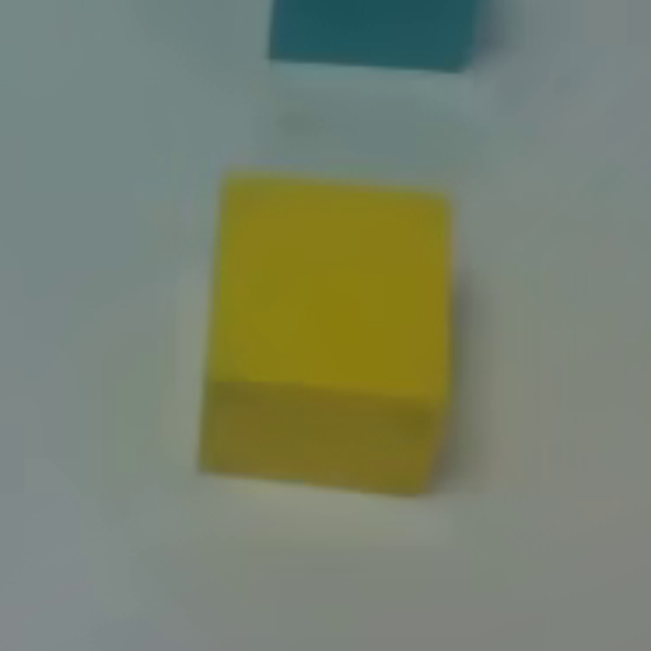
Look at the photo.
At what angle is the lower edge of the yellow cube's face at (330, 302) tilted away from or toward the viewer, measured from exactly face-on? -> 28 deg toward.
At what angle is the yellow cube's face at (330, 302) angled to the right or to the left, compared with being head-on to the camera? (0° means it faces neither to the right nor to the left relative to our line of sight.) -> 7 deg right.
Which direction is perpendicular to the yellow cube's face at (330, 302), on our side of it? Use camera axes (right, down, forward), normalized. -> (0.10, -0.46, -0.88)
